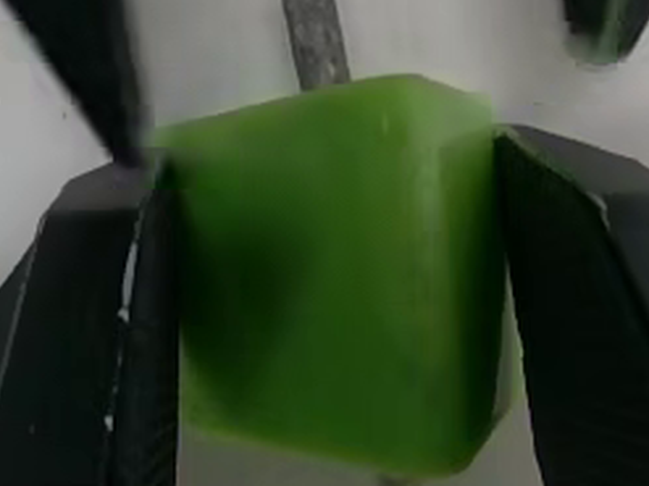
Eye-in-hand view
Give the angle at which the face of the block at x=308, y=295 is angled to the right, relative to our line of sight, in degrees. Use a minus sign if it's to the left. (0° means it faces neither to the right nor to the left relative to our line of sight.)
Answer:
-38
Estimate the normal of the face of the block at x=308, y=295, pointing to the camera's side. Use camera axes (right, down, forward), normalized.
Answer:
(-0.60, 0.07, -0.80)
